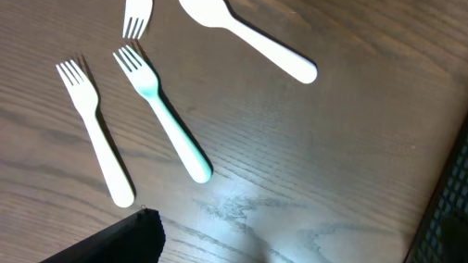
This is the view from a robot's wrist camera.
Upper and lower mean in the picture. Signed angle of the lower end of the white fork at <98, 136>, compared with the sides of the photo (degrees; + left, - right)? -20
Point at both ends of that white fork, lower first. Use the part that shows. <125, 207> and <70, 60>
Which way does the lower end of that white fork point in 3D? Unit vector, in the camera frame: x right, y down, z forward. x=0.31, y=0.95, z=0.07
